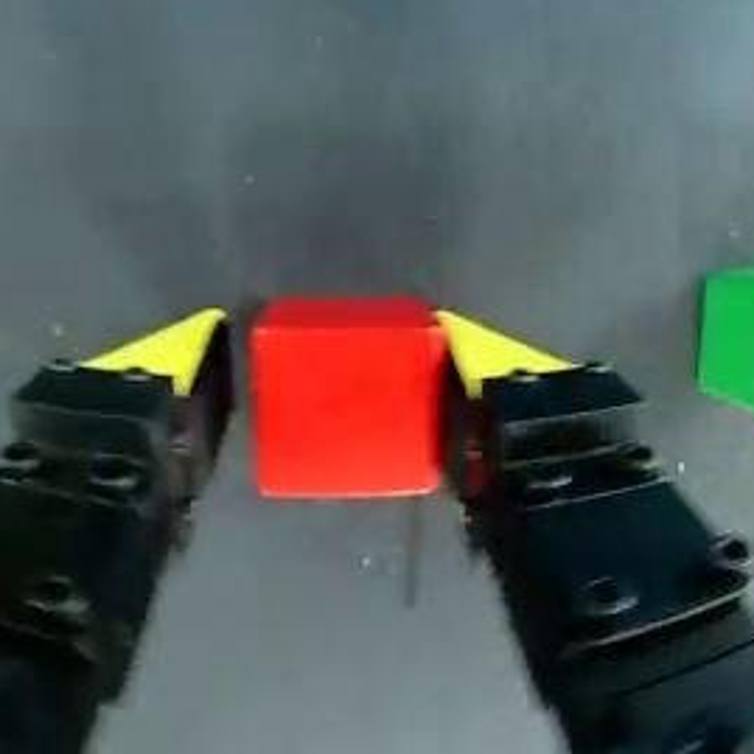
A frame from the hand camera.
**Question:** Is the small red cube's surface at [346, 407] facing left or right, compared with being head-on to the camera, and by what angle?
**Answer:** 2 deg right

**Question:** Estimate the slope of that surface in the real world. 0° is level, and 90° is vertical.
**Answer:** 2 deg

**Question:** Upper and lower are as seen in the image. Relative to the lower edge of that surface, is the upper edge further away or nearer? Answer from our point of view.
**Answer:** nearer

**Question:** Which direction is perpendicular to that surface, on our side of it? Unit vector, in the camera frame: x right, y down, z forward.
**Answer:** [0.09, 0.30, -0.95]

